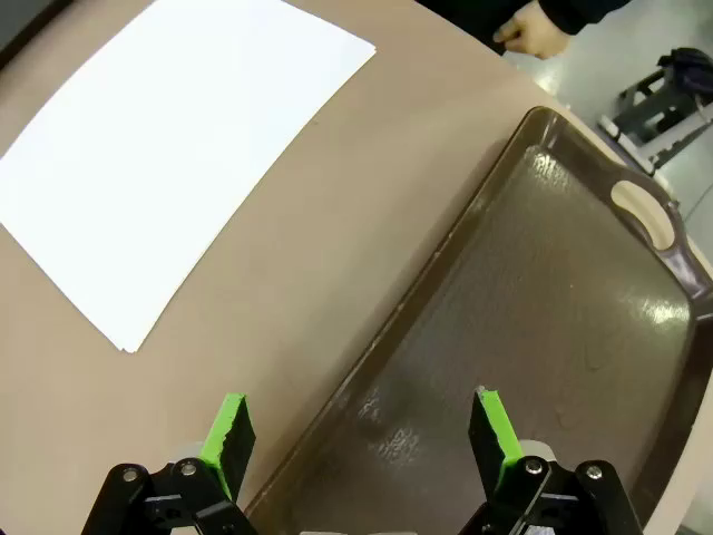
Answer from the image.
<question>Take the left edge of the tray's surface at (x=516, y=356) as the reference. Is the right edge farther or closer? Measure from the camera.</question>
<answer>Farther.</answer>
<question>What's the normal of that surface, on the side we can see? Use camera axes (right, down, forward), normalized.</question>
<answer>(0.13, -0.21, -0.97)</answer>
